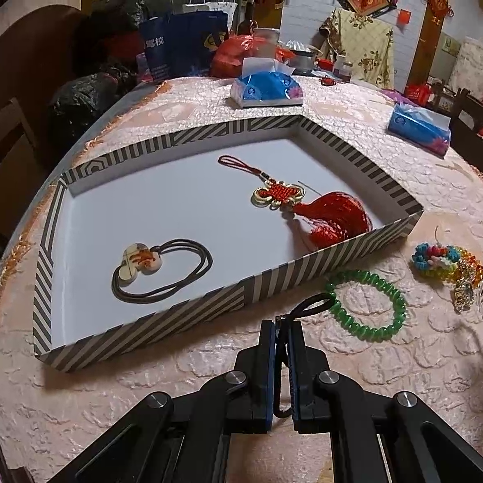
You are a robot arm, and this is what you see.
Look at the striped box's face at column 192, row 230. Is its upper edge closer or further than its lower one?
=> Further
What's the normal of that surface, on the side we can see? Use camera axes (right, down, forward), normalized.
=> x=-0.01, y=-0.66, z=-0.75
